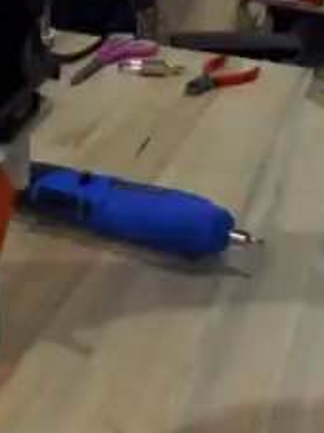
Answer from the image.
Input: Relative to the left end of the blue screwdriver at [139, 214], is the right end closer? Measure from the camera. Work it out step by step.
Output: Ends: right [261, 244]; left [22, 185]
Axis, left to right (right, down, forward): x=0.94, y=0.24, z=-0.25
Result: Yep.
